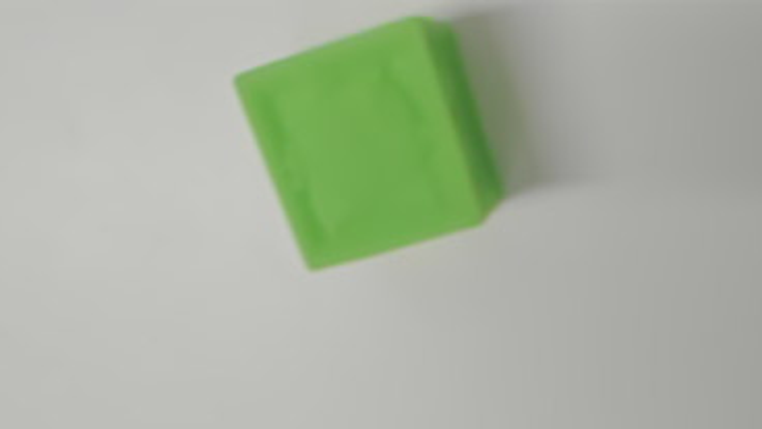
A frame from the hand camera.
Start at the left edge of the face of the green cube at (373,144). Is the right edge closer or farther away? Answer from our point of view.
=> closer
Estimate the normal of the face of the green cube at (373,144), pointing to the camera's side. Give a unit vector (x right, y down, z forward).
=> [-0.20, 0.14, -0.97]
